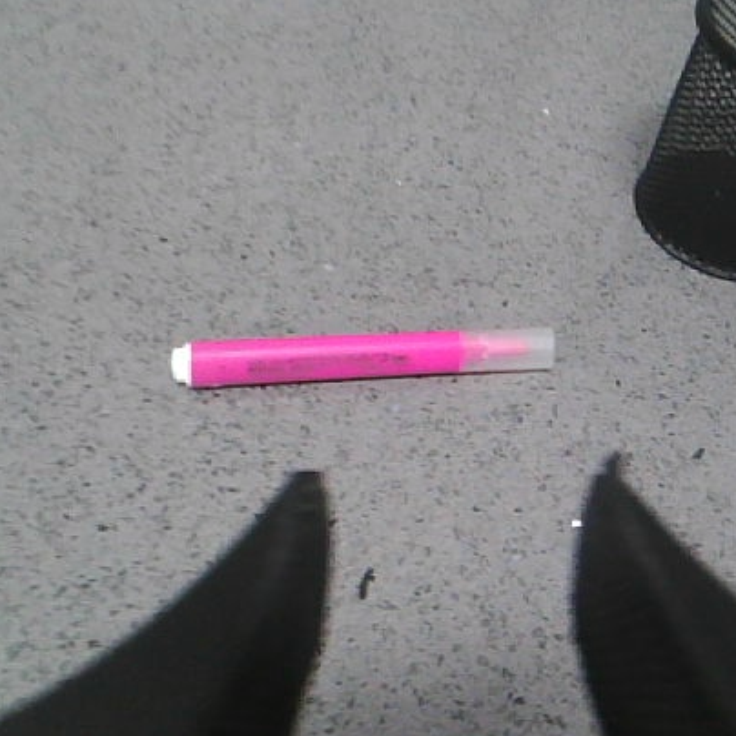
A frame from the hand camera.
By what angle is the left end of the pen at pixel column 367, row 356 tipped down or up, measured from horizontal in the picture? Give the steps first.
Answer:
Ends: left column 172, row 366; right column 553, row 348
Result: 3° down.
